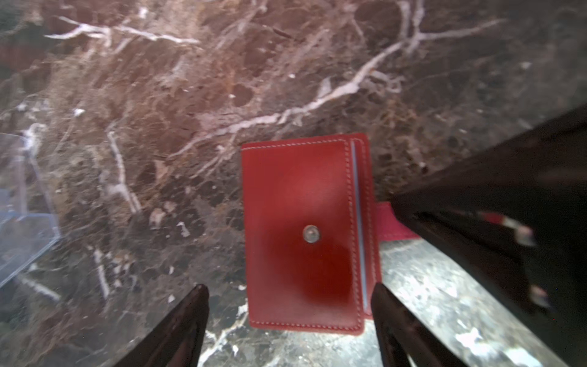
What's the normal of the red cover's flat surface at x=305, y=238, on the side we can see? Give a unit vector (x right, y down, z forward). (-0.19, -0.01, -0.98)
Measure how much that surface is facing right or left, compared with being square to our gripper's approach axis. Left by 14 deg.
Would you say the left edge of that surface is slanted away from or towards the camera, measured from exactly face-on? Away.
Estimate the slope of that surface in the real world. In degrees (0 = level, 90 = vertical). 0 deg.
